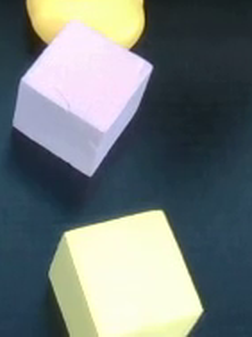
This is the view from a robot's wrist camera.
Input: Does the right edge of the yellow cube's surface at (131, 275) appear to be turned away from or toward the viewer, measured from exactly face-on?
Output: away
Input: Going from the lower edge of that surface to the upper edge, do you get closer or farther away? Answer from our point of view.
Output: farther away
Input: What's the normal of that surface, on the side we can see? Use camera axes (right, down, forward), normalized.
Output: x=0.16, y=-0.43, z=-0.89
